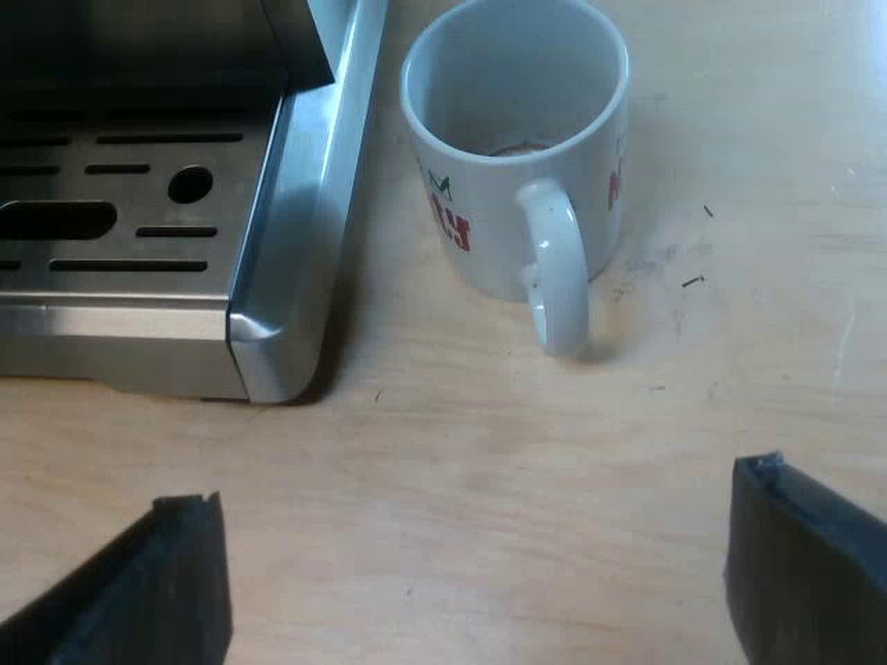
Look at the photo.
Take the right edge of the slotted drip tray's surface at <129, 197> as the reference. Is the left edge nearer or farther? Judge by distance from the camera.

Farther

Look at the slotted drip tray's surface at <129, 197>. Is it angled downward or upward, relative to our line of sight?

Upward

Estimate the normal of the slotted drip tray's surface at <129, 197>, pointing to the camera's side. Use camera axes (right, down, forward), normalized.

[-0.15, -0.48, -0.87]

